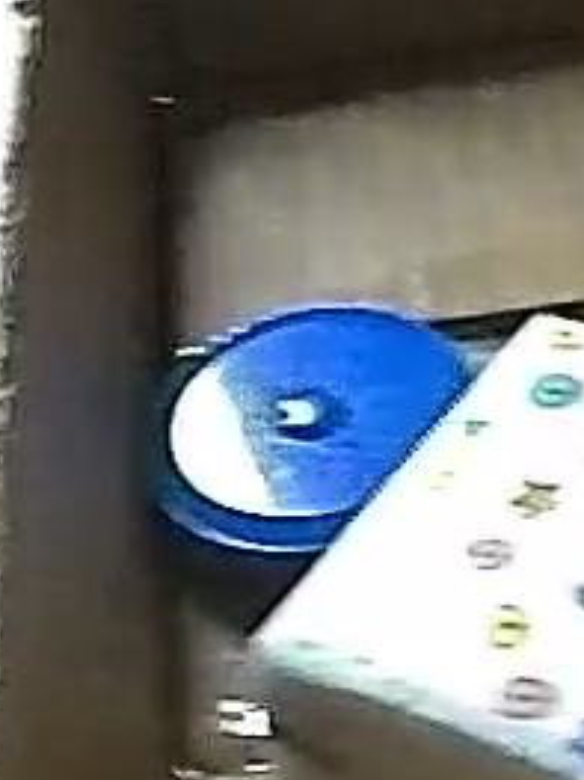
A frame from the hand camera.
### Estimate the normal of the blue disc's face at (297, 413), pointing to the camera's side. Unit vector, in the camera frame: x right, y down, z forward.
x=-0.20, y=-0.69, z=-0.70

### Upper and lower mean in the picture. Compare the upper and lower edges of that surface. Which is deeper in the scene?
The upper edge.

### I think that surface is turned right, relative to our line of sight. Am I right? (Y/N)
N

